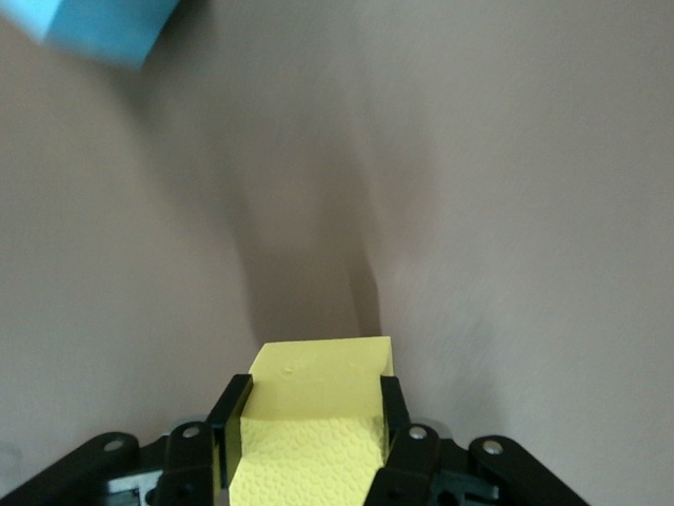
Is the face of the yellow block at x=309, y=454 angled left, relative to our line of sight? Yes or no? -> yes
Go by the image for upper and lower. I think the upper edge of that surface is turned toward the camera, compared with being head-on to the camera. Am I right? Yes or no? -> yes
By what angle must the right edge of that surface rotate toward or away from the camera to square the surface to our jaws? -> turn it 4 deg away from the camera
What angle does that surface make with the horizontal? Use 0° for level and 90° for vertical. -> 6 deg
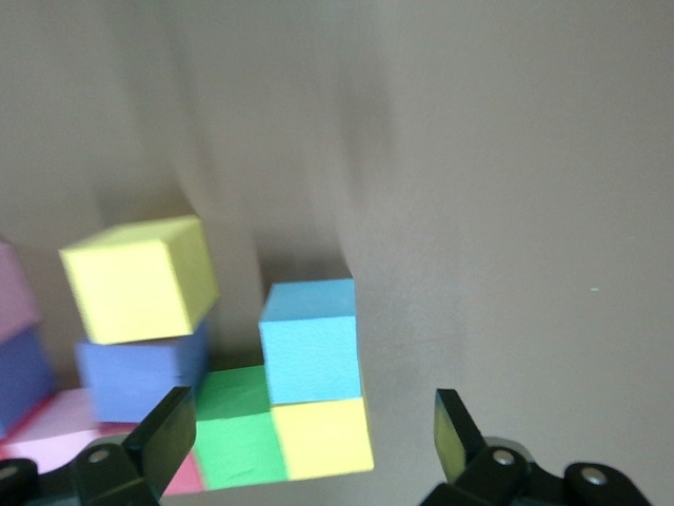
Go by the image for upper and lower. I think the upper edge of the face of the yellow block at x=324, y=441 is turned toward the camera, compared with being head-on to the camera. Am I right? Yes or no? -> yes
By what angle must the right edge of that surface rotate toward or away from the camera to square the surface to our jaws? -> turn it 2 deg toward the camera
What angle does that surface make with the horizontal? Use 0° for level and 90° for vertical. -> 4 deg
